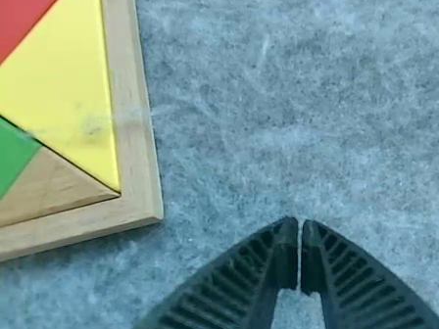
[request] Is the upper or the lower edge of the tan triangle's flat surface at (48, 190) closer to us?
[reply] lower
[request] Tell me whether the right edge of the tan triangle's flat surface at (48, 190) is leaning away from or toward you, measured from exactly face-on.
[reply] toward
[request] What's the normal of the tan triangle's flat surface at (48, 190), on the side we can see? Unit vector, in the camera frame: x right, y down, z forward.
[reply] [-0.28, -0.24, -0.93]
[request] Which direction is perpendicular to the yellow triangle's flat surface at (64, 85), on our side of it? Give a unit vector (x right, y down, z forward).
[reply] [-0.26, -0.26, -0.93]
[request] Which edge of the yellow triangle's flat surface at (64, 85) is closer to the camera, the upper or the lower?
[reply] lower
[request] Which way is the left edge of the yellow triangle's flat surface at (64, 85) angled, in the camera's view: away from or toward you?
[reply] away
